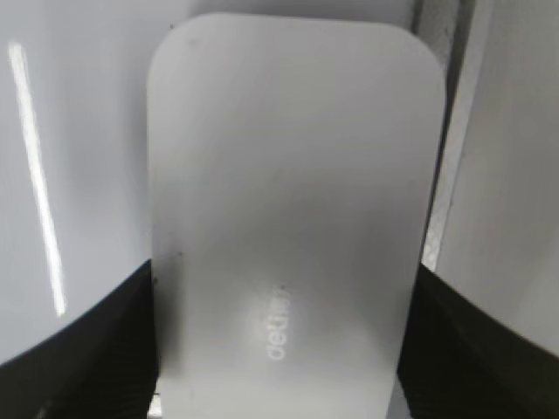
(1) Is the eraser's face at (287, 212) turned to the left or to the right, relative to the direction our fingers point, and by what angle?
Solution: 2° to the left.
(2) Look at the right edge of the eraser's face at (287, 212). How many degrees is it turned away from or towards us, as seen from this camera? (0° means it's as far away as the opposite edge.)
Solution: 1° away from us.
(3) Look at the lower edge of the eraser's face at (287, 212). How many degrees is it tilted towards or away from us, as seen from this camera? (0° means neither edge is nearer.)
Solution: 18° away from us.
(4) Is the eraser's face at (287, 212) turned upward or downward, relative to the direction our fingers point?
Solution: Upward.
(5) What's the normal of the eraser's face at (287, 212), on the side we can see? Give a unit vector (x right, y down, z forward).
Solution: (-0.01, 0.31, -0.95)
